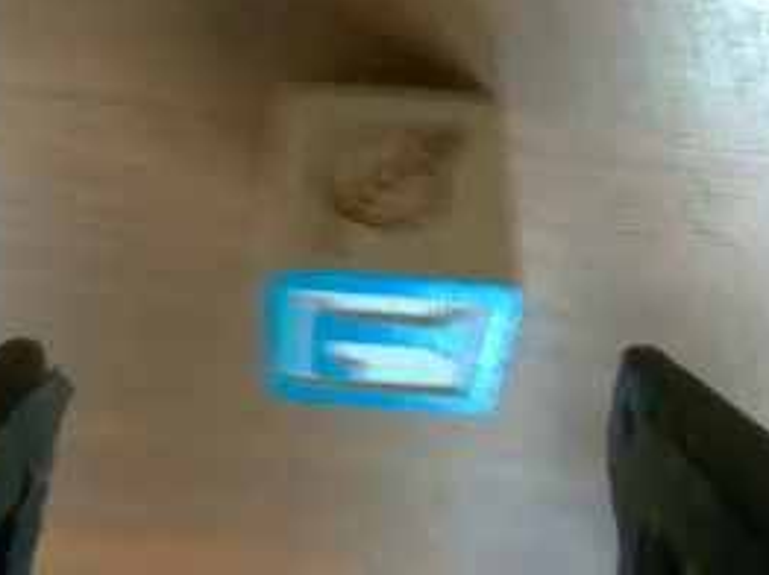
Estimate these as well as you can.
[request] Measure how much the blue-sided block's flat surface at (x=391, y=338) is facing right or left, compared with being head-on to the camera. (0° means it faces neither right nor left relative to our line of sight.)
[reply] Left by 1°
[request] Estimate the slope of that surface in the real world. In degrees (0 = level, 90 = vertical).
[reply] 2°
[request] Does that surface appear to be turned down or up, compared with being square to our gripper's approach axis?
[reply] Down
